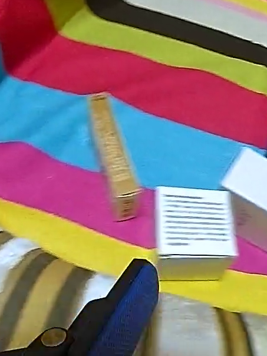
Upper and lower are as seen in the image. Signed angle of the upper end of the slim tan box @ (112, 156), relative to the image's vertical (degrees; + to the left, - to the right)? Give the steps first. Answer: Ends: upper (95, 93); lower (132, 217)
Result: 17
